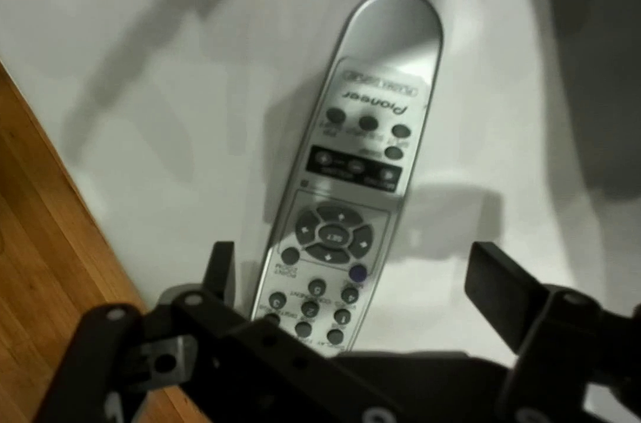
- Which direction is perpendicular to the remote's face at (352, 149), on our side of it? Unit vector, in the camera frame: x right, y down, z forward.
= (0.01, 0.19, -0.98)
